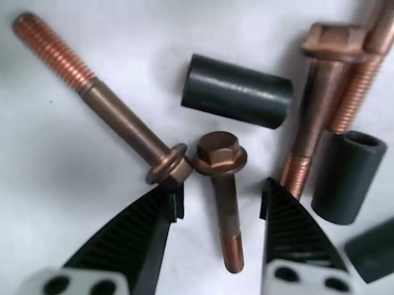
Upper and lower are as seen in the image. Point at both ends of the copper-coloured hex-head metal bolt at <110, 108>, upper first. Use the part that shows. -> <18, 16> and <182, 182>
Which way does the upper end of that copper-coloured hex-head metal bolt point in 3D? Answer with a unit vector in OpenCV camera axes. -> x=-0.66, y=-0.71, z=-0.24
